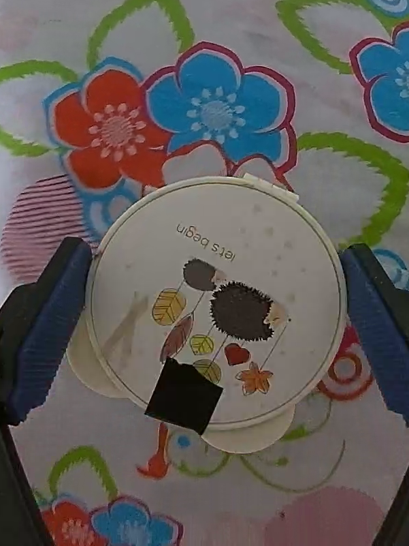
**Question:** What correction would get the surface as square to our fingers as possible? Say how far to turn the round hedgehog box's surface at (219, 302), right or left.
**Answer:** 0 degrees

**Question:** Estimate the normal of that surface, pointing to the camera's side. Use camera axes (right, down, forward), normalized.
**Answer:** [-0.01, -0.01, -1.00]

